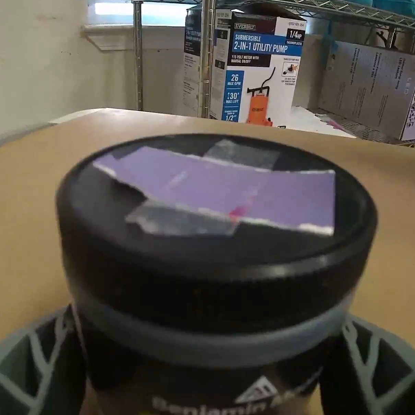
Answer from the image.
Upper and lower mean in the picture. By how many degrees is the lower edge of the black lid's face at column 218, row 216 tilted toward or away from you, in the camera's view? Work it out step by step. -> Normal (right, down, forward): (0.06, -0.85, -0.52)
Result: 57° toward me
